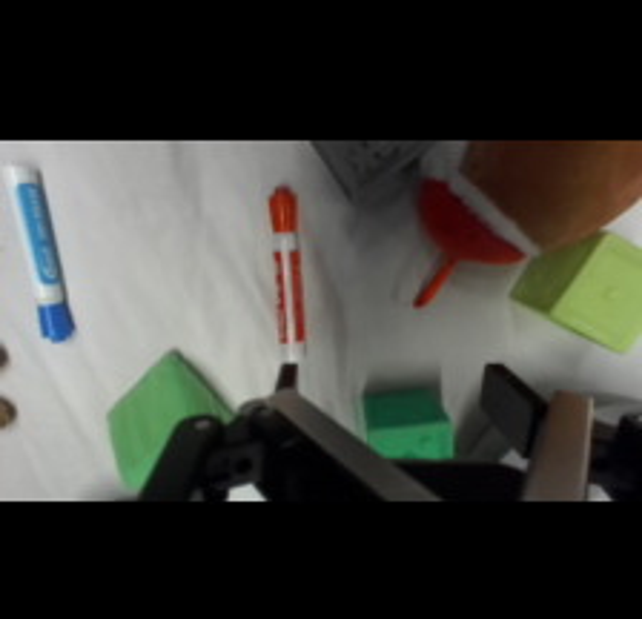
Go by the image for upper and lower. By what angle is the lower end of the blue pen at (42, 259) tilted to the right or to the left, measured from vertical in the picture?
To the right by 13 degrees.
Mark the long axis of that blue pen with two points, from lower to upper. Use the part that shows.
(60, 342) and (21, 166)
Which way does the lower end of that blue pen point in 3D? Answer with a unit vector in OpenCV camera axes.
(0.06, 0.98, 0.16)
